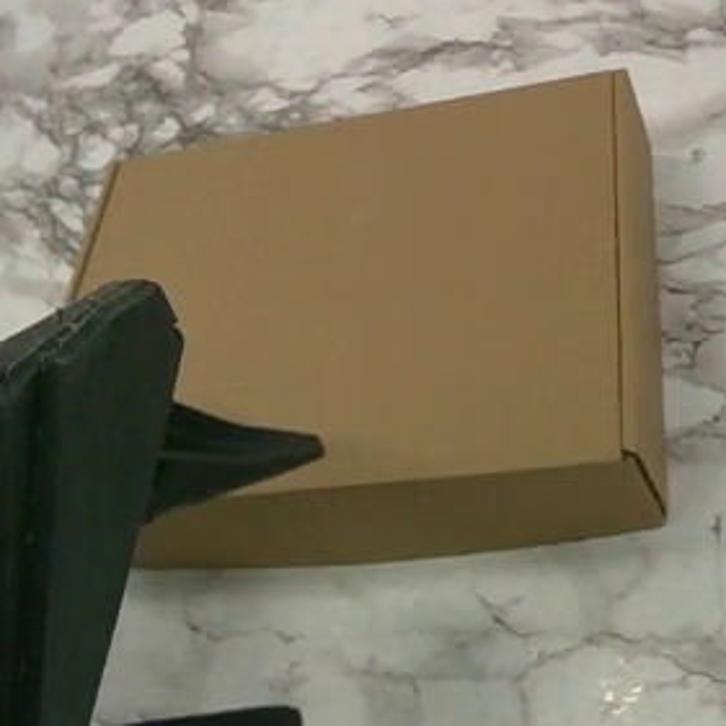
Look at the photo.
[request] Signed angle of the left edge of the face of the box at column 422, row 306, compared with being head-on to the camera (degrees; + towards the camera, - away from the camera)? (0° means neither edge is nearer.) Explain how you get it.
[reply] Normal (right, down, forward): x=-0.40, y=-0.46, z=-0.79
Result: -24
